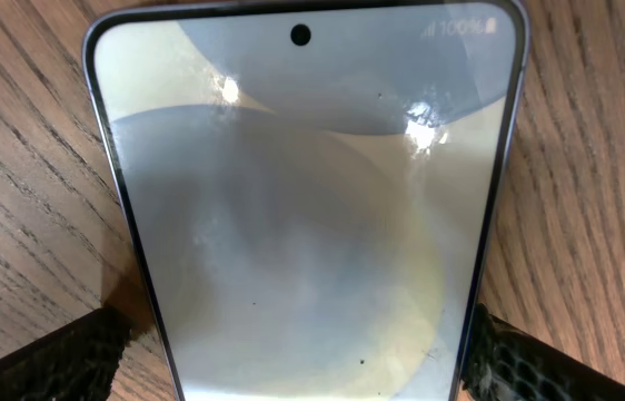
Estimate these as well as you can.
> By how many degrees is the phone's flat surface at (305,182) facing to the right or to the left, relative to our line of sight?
1° right
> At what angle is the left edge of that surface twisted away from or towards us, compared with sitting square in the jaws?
0°
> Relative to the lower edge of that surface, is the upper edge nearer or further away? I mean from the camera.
nearer
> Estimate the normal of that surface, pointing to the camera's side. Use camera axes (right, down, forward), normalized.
(0.04, 0.41, -0.91)
